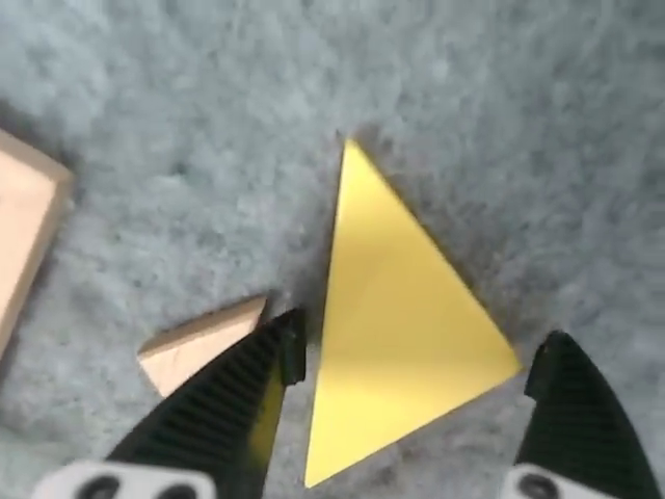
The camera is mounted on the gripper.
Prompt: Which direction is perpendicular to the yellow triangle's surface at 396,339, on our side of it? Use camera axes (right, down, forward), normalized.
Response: [-0.06, 0.37, -0.93]

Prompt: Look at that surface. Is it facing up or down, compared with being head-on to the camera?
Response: down

